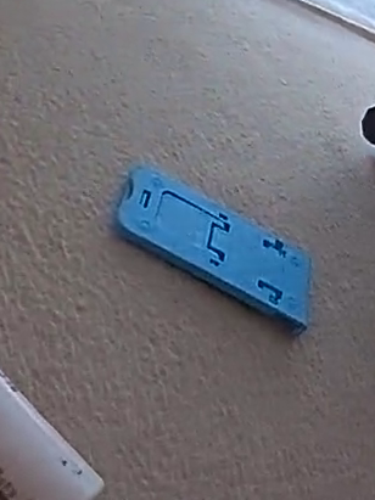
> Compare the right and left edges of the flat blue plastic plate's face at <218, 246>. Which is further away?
Right.
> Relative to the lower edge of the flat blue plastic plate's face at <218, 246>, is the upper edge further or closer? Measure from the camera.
Further.
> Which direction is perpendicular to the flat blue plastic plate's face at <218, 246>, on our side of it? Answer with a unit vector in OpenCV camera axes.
[0.48, -0.60, -0.65]
